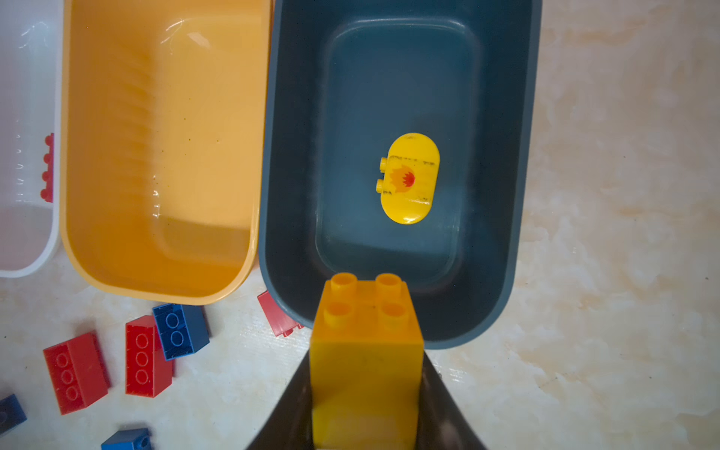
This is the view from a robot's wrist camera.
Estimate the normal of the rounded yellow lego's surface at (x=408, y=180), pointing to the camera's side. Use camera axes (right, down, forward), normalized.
x=-0.12, y=0.07, z=-0.99
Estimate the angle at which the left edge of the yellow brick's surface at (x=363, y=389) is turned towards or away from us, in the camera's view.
0°
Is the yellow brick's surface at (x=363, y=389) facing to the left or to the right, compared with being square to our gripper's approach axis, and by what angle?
0°
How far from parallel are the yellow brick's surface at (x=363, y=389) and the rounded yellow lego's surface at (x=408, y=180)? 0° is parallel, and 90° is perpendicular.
11°
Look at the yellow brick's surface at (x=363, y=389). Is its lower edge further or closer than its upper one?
further
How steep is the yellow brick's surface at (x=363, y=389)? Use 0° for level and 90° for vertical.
11°
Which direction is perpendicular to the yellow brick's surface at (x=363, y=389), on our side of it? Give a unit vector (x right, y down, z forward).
x=-0.01, y=0.21, z=-0.98
